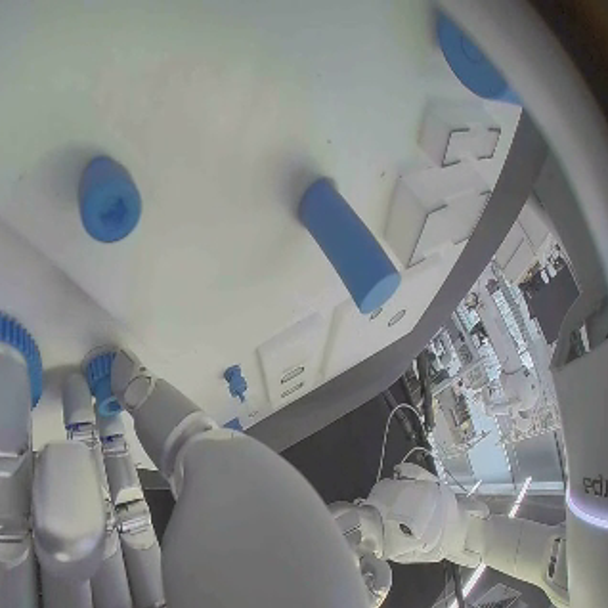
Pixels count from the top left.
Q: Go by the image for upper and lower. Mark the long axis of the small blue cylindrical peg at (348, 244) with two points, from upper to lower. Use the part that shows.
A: (306, 191) and (386, 302)
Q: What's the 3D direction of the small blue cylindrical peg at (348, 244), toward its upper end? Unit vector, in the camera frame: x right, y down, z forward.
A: [-0.57, -0.76, 0.31]
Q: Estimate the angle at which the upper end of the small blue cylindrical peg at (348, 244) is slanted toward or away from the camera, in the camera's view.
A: 20° away from the camera
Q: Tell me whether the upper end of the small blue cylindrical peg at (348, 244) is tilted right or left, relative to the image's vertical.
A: left
